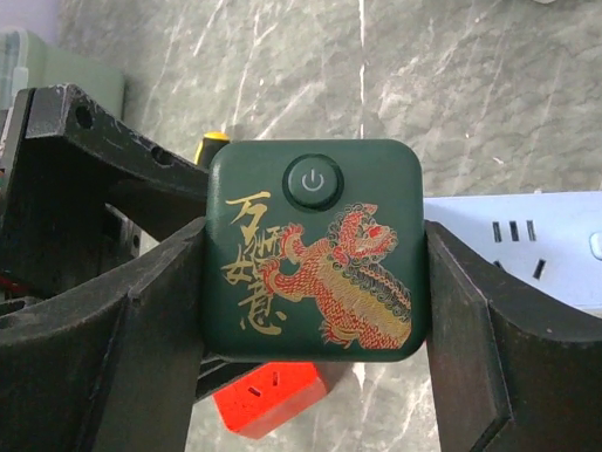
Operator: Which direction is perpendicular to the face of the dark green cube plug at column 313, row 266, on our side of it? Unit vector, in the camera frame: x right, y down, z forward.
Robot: [-0.10, -0.19, -0.98]
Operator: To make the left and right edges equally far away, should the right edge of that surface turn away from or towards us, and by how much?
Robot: turn it away from us by 4 deg
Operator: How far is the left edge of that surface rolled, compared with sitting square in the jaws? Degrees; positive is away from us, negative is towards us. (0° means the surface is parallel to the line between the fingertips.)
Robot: 1
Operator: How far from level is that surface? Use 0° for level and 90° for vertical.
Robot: 38 deg
